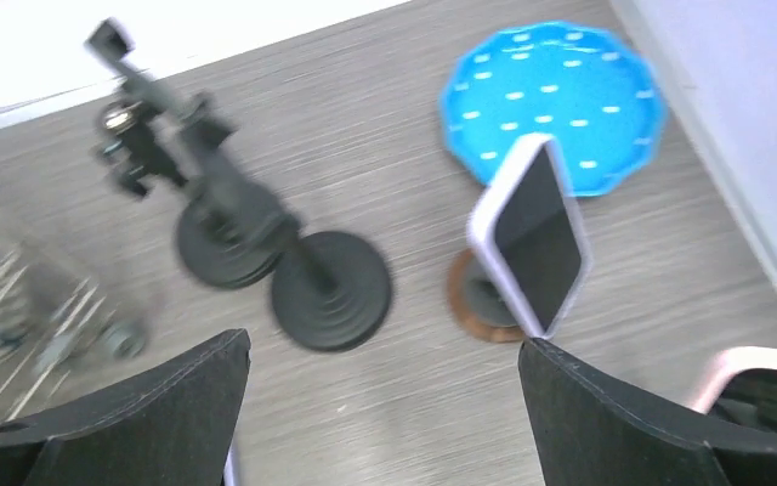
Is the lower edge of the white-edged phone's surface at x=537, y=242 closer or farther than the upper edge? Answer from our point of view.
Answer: Farther
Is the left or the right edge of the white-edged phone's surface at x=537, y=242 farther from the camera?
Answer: The right edge
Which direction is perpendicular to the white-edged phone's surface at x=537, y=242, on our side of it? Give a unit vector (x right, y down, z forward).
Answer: (0.69, 0.26, -0.67)
